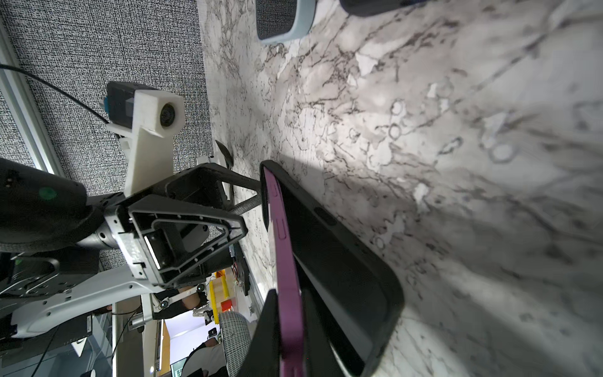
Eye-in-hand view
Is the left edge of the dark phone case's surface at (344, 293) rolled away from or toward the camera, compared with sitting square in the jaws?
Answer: away
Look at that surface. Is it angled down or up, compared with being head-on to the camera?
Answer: down
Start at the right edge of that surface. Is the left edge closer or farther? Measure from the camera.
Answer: farther
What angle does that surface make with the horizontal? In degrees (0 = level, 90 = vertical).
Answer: 3°
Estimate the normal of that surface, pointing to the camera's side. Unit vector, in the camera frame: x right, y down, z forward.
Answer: [-0.84, 0.21, -0.49]
